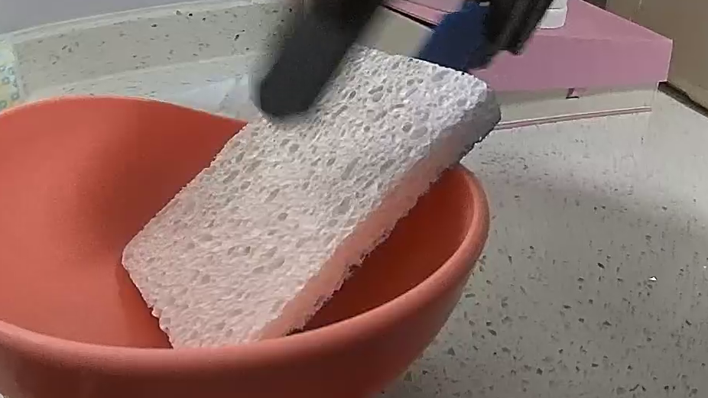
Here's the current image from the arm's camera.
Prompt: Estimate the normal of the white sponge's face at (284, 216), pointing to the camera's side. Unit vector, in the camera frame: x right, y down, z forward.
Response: [-0.48, -0.57, -0.67]

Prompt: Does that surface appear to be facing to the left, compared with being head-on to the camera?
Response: Yes.

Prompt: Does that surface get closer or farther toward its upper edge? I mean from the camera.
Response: Farther.

